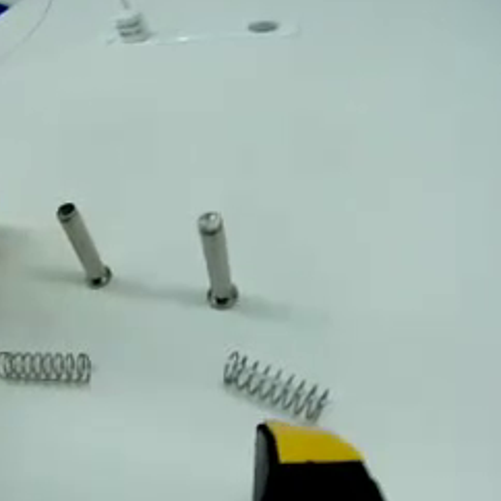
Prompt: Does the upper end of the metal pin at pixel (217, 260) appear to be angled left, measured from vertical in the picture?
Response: Yes.

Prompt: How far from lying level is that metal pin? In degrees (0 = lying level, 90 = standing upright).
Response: 90 degrees.

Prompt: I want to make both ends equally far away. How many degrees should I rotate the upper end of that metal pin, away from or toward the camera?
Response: Turn it away from the camera by 50 degrees.

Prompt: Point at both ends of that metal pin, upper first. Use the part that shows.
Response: (208, 213) and (224, 308)

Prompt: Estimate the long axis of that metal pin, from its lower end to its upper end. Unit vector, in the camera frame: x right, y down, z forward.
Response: x=-0.06, y=-0.66, z=-0.74

